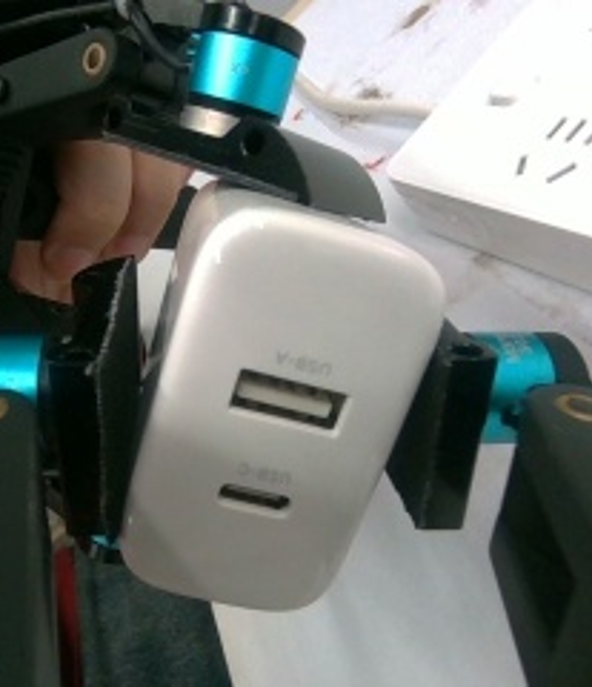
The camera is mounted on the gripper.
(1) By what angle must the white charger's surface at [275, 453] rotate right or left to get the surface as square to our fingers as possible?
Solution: turn it 1° right
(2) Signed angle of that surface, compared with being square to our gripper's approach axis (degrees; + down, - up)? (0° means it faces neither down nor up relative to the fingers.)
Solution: -2
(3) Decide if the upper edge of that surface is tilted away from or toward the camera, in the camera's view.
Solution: toward the camera
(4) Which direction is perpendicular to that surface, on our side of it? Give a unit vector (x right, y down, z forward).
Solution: [0.14, 0.27, -0.95]
